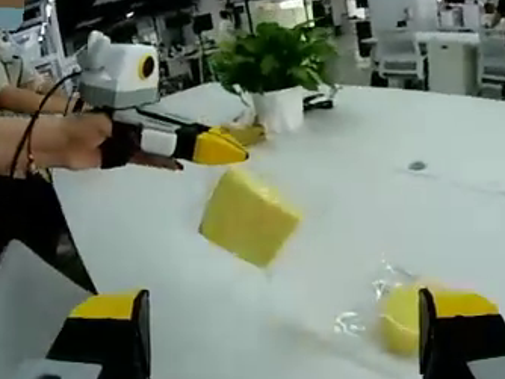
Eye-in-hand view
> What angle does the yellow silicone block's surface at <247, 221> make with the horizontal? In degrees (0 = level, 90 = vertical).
71 degrees
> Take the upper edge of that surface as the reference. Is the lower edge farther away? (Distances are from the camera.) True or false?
true
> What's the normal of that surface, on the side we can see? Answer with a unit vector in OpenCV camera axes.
(-0.22, 0.21, -0.95)
